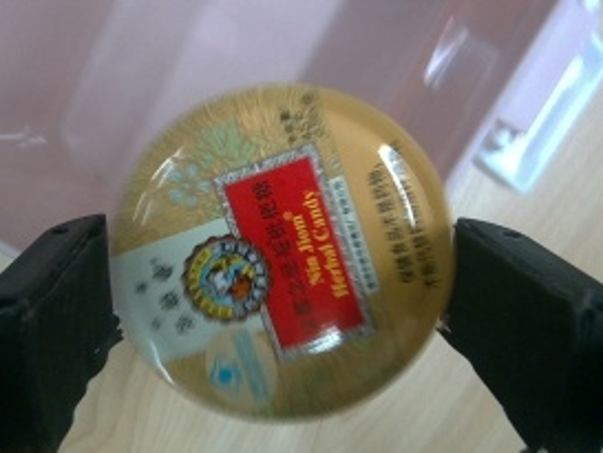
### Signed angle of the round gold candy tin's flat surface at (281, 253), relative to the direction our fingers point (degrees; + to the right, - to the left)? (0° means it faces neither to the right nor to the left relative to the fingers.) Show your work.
Normal (right, down, forward): [0.10, 0.10, -0.99]
Fingers: [-0.13, -0.29, 0.95]
Result: -2

